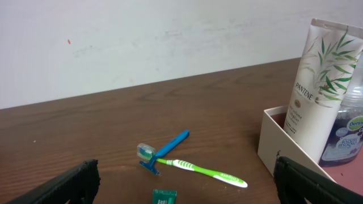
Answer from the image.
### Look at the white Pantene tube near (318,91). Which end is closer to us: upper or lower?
The upper end

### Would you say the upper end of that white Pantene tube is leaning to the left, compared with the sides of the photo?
No

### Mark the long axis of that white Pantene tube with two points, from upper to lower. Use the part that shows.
(340,17) and (298,156)

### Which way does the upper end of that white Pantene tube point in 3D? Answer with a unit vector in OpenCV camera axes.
x=0.01, y=-0.93, z=-0.38

